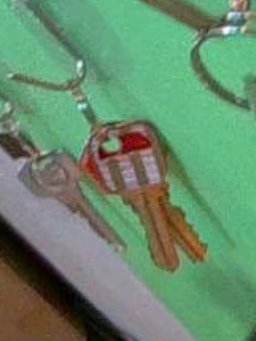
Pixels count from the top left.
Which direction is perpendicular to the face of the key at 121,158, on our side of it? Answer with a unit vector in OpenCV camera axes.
x=-0.23, y=0.26, z=-0.94
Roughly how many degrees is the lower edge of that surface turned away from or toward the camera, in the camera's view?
away by 15°
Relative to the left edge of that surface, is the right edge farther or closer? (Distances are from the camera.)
closer
